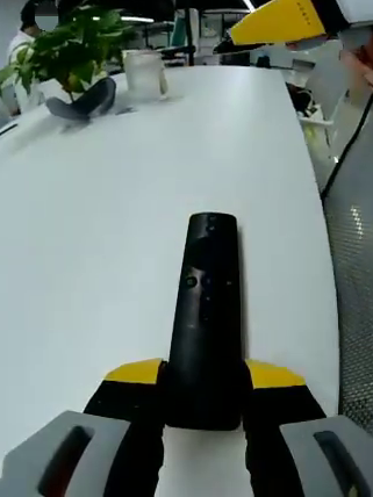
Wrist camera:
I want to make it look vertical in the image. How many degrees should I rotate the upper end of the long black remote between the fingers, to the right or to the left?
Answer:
Turn it 4° left
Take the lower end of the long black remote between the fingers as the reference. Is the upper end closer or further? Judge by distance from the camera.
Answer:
Further
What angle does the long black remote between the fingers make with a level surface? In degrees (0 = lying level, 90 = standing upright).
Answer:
4°
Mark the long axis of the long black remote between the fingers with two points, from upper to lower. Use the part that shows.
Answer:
(214, 212) and (201, 429)
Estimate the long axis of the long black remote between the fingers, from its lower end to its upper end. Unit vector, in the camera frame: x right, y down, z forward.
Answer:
(0.11, -0.79, 0.61)
